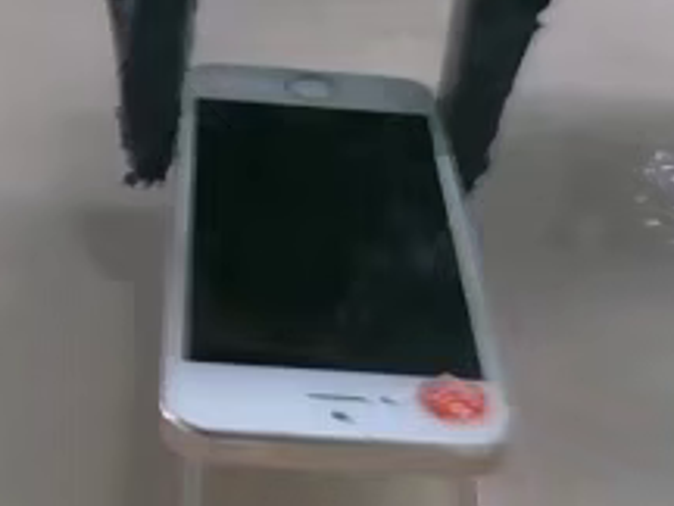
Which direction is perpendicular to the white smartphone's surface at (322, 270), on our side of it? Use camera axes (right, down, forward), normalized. (0.10, -0.79, -0.61)
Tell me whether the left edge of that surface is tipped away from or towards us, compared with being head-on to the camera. Towards
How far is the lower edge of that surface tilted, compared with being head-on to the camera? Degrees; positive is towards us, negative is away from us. 52
